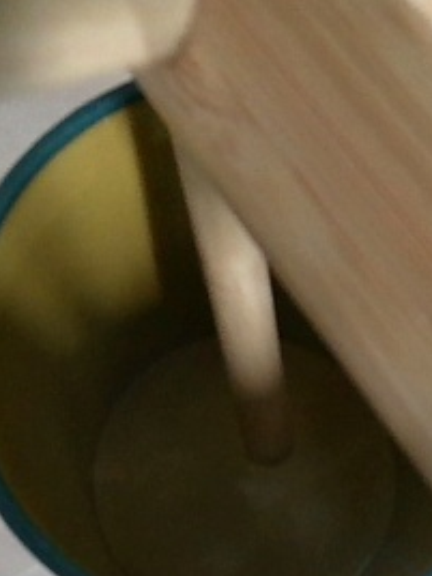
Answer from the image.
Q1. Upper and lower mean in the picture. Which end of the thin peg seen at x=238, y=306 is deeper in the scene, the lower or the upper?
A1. Lower

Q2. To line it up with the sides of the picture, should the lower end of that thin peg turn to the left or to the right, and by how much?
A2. Turn it left by 14 deg

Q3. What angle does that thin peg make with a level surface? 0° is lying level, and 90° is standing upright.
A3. 10 deg

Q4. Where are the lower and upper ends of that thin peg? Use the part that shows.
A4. x=277, y=461 and x=196, y=141

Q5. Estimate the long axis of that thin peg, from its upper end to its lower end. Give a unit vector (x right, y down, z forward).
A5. (0.17, 0.58, 0.80)

